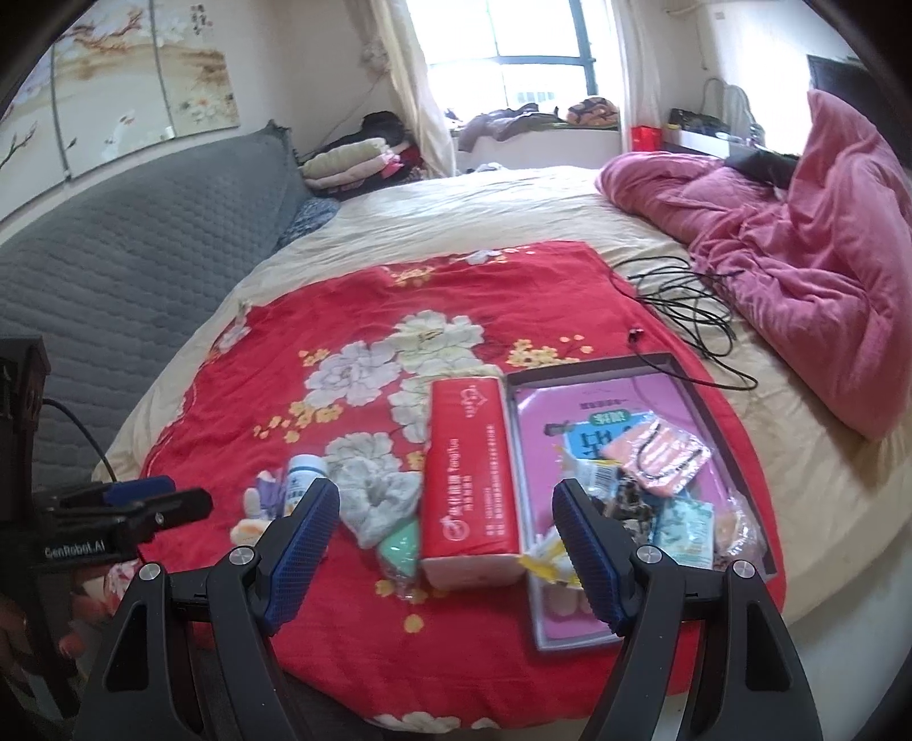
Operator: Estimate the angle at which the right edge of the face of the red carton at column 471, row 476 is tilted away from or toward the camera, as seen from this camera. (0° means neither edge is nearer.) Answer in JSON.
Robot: {"direction": "toward", "degrees": 3}
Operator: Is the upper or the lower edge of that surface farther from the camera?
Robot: upper
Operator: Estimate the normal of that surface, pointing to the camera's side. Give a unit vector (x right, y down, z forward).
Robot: x=-0.08, y=-0.74, z=-0.67
